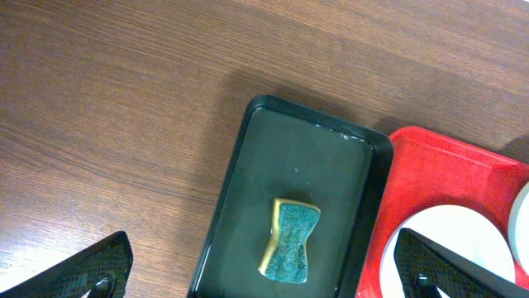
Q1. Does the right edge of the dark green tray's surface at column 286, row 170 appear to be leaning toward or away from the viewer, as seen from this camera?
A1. Away

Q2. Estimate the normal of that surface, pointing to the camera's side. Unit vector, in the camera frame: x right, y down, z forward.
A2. [0.11, -0.06, -0.99]

